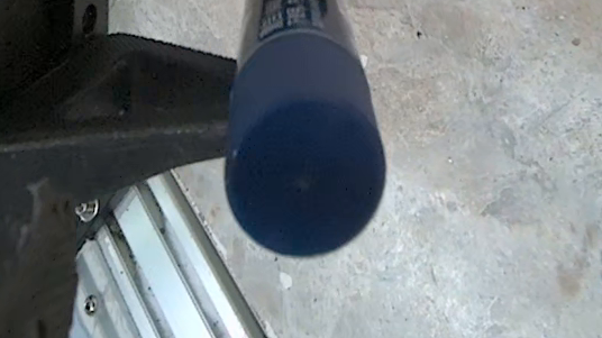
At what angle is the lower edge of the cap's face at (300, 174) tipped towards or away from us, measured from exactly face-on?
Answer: Away by 28°.
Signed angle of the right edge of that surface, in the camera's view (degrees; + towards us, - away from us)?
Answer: -7
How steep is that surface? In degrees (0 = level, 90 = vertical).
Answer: 47°.
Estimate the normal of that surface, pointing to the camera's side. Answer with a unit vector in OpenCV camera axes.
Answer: (0.11, 0.46, -0.88)
